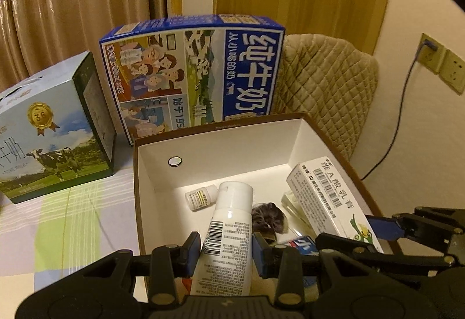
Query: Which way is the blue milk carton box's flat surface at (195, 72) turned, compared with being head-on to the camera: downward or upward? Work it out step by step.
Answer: Normal (right, down, forward): [0.18, 0.72, -0.67]
Result: downward
